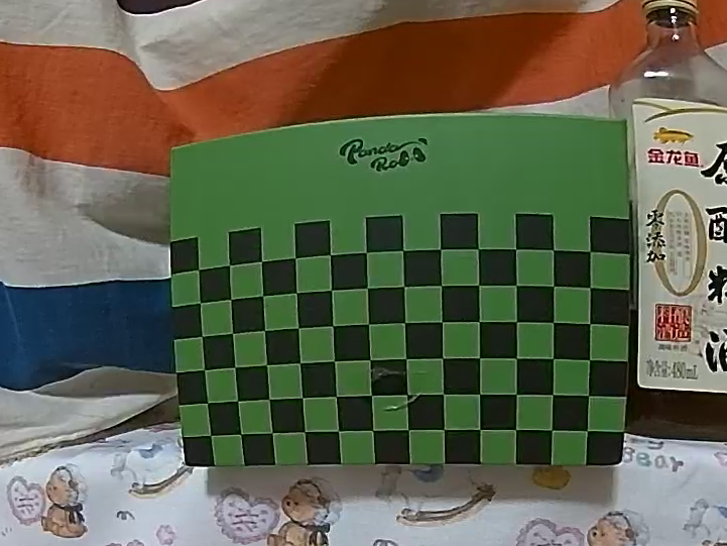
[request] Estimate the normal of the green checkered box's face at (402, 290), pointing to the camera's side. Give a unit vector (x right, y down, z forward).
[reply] [-0.18, -0.04, -0.98]
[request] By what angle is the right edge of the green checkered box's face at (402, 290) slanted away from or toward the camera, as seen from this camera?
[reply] Toward by 7°
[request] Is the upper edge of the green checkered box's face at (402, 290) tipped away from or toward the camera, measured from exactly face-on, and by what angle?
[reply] Away by 1°
